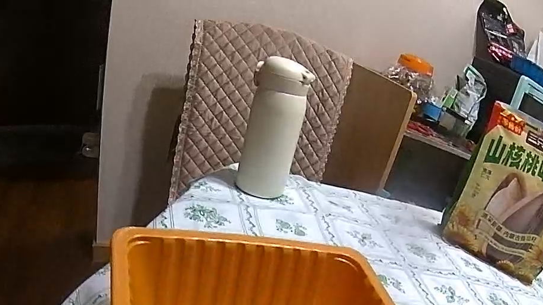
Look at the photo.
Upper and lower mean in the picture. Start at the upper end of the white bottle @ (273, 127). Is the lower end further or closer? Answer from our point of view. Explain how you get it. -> Ends: lower (257, 196); upper (289, 59)
Axis, upper to lower (right, down, forward): (-0.23, 0.93, 0.30)
Result: Further.
